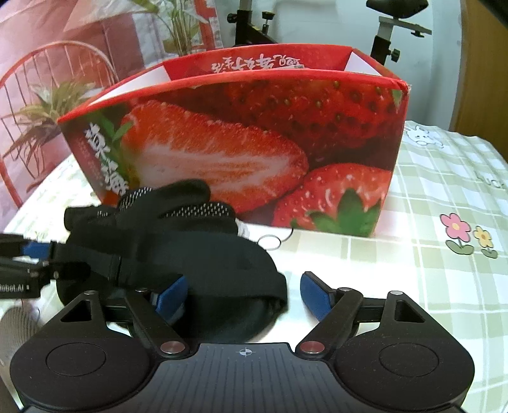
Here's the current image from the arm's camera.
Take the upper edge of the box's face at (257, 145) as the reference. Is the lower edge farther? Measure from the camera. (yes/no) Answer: yes
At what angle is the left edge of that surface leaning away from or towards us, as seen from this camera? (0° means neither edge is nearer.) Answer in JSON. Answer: {"direction": "away", "degrees": 15}
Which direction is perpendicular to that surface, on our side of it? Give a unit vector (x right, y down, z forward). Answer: (-0.25, 0.68, -0.69)
